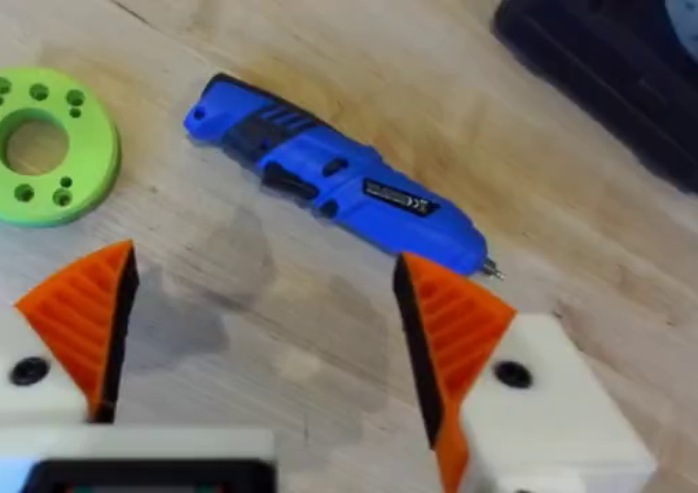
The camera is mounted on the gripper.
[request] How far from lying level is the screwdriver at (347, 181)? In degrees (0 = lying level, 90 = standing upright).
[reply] 4 deg
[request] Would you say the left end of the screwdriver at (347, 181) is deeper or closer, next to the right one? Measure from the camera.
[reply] closer
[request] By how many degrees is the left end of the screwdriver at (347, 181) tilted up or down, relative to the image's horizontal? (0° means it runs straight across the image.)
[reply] up by 30 deg
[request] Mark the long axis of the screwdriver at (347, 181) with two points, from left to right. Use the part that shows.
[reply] (198, 94) and (505, 273)
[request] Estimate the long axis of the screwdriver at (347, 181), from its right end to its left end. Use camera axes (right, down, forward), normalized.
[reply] x=-0.84, y=-0.49, z=-0.23
